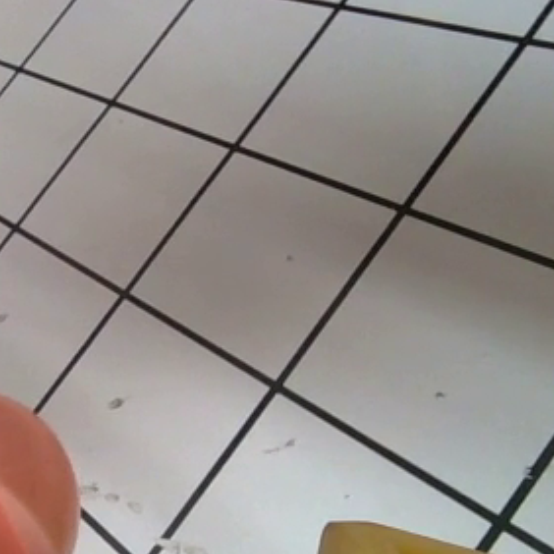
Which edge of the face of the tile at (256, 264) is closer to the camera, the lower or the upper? lower
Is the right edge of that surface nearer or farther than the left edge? nearer
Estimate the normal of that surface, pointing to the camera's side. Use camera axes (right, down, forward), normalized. [-0.29, -0.46, -0.84]
